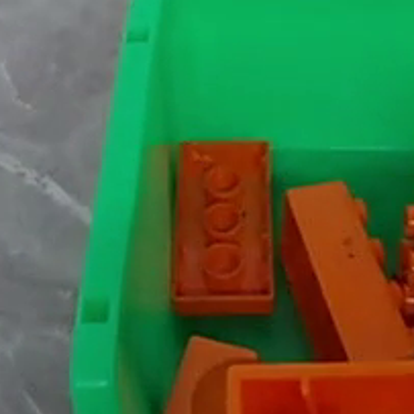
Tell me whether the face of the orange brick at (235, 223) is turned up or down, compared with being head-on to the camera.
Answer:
Up
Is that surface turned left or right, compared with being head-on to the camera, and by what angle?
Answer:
Right by 2 degrees
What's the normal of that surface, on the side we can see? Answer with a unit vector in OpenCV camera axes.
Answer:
[0.00, -0.56, -0.83]
